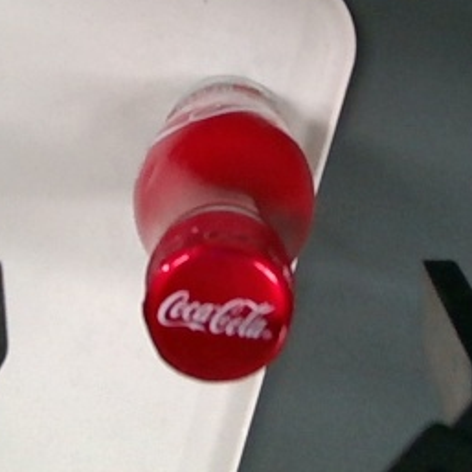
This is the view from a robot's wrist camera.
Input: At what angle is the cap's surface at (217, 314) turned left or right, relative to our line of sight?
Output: Left by 1 degree
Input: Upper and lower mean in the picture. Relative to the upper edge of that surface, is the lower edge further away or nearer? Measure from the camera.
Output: Further away
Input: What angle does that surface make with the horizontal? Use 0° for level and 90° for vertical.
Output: 12 degrees
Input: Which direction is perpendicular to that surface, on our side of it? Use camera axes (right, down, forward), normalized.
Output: x=0.00, y=0.49, z=-0.87
